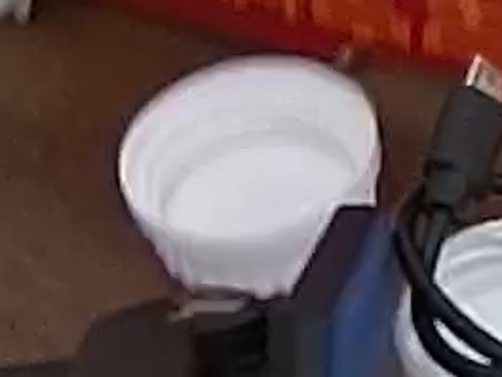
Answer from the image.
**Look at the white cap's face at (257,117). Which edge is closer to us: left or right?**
right

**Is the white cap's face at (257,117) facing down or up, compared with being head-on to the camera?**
up

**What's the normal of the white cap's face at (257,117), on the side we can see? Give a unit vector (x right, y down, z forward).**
(-0.18, -0.64, -0.75)

